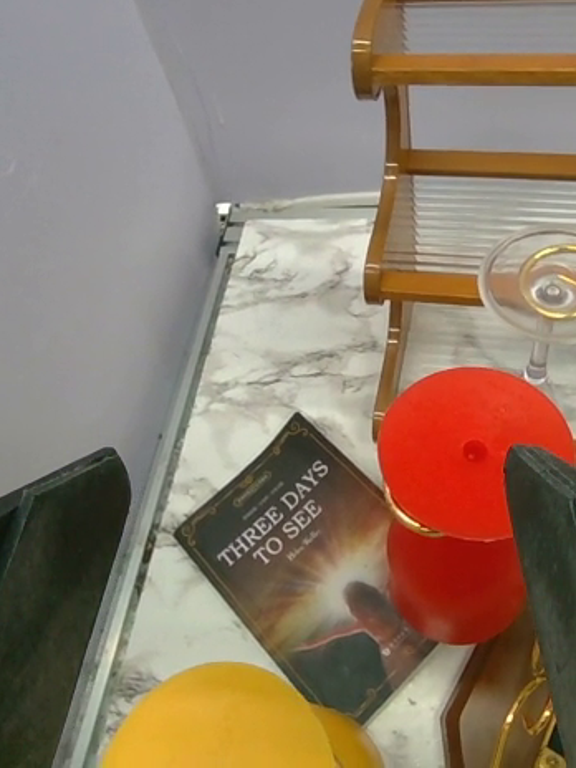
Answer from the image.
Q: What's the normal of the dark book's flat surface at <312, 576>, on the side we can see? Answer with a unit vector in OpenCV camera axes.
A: [-0.25, -0.49, -0.83]
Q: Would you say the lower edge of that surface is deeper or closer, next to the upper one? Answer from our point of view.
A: closer
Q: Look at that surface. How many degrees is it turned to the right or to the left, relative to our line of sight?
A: left by 13°
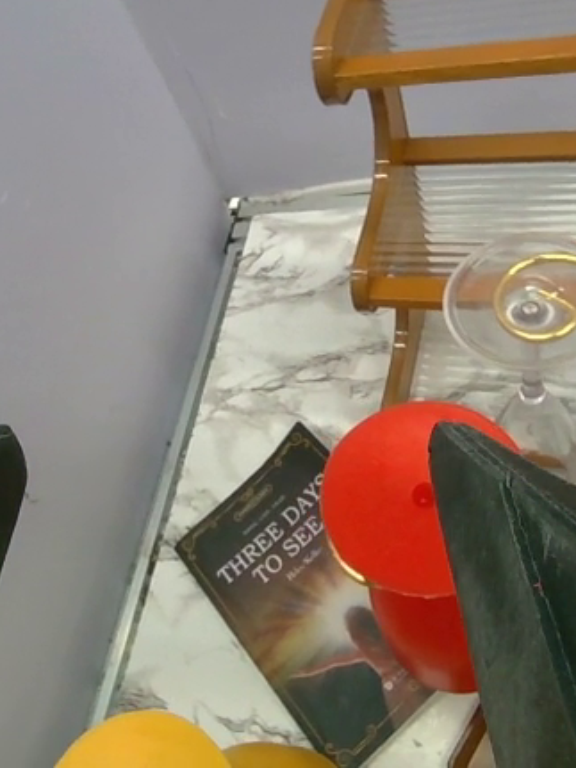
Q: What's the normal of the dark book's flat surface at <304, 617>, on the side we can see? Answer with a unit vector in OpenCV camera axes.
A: [-0.32, -0.46, -0.83]
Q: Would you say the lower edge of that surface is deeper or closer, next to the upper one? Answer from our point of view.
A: closer
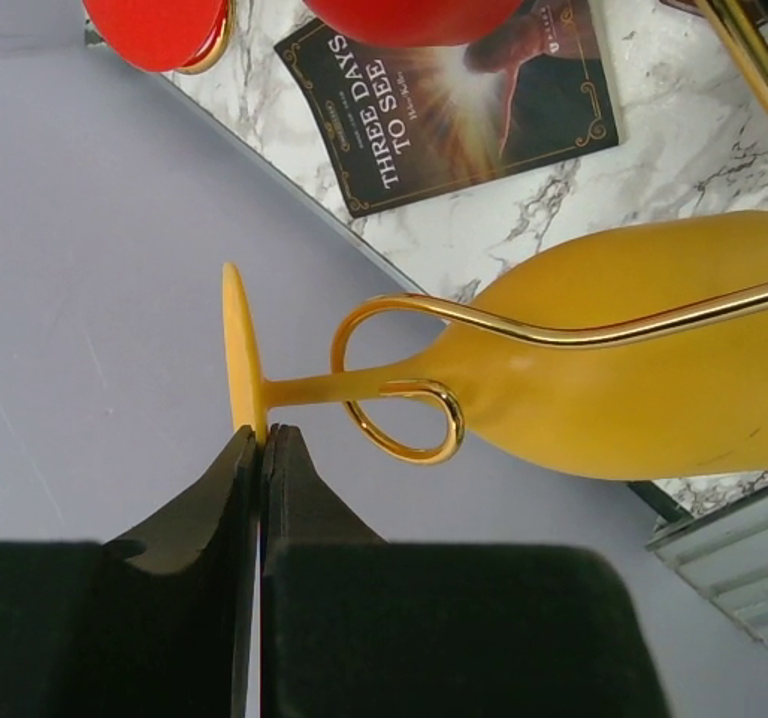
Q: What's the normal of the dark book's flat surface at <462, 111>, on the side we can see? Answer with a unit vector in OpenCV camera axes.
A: [-0.55, 0.50, -0.67]
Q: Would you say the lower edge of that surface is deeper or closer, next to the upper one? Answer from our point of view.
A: deeper
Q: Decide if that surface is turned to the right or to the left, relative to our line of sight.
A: left
